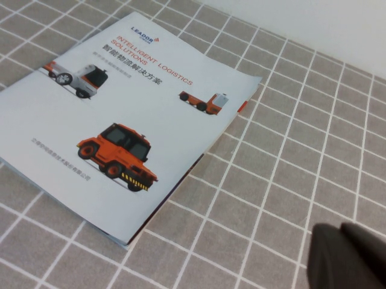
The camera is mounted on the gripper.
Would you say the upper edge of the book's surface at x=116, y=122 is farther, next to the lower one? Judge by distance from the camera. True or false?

true

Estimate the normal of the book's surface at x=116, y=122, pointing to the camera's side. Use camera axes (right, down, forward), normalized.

x=0.23, y=-0.61, z=-0.76

